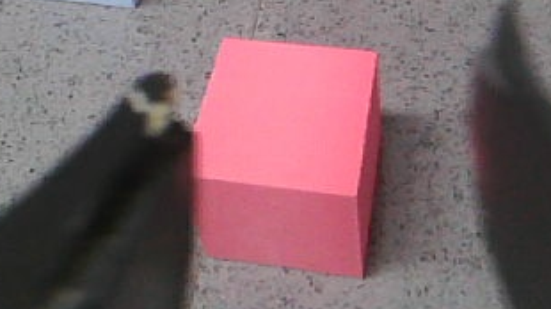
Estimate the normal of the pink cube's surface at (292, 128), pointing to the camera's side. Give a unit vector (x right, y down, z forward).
[-0.10, -0.52, -0.85]
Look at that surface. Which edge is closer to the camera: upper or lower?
the lower edge
